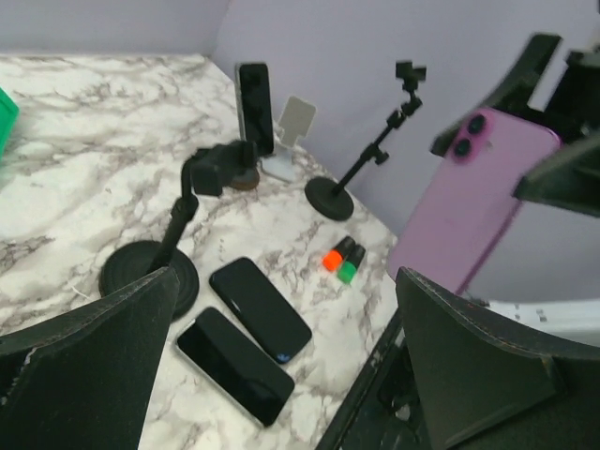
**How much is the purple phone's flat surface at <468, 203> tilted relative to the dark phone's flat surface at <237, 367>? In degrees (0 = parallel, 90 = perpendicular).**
89°.

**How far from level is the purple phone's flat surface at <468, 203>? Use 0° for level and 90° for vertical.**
89°.

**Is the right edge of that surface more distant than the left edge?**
No.

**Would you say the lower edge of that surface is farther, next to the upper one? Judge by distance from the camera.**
No.

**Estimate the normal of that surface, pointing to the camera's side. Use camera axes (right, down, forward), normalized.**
(-0.85, -0.16, -0.50)

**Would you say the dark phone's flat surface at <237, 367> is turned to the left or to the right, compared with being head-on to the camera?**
Right.

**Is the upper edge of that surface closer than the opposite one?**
No.

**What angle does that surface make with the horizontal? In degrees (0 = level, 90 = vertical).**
1°.

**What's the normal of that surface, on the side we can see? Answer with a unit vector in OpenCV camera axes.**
(0.50, -0.61, -0.62)

